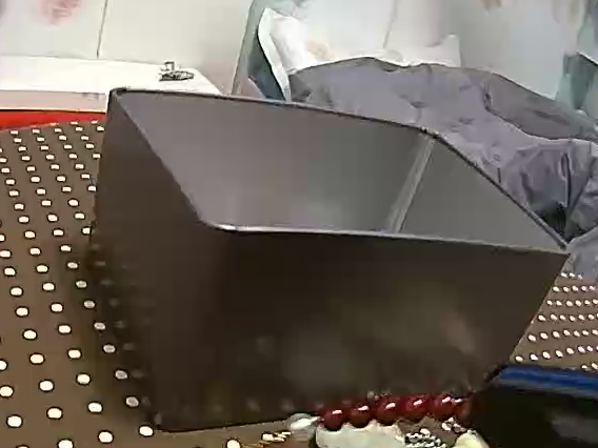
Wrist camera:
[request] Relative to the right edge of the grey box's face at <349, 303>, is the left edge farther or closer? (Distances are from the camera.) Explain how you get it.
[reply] Normal (right, down, forward): x=0.44, y=0.52, z=-0.73
Result: Closer
